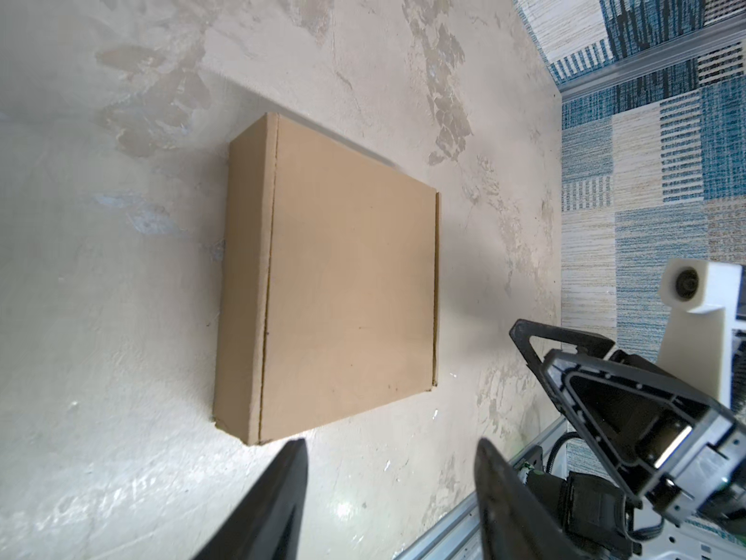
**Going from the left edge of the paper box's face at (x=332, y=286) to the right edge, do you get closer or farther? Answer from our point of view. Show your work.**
Normal (right, down, forward): (0.70, -0.01, -0.72)
Result: Farther.

